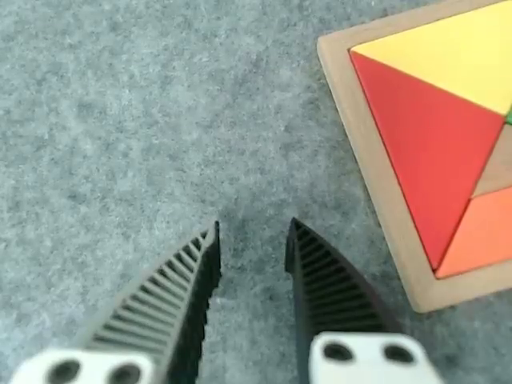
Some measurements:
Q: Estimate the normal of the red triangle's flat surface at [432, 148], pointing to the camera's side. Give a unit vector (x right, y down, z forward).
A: x=-0.01, y=-0.12, z=-0.99
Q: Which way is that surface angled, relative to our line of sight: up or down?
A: up
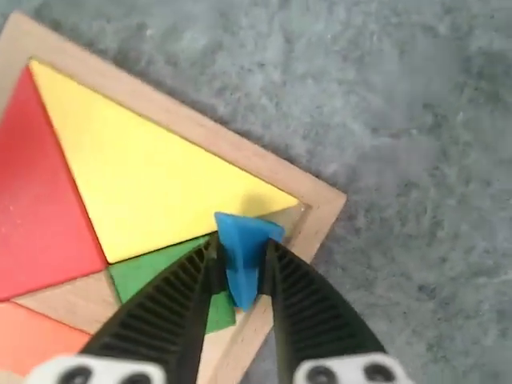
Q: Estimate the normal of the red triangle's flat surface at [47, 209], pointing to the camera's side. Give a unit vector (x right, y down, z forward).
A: x=0.07, y=0.15, z=-0.99
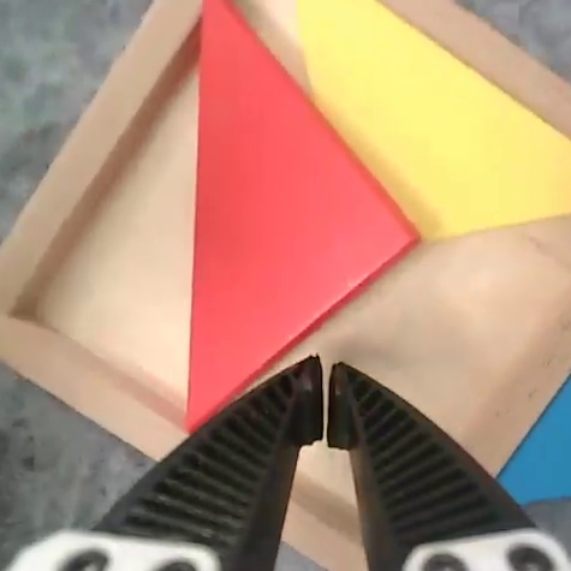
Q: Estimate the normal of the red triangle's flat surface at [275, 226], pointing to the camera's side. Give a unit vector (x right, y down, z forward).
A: x=-0.20, y=0.12, z=-0.97
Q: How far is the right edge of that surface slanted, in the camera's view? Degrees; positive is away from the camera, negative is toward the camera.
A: -12
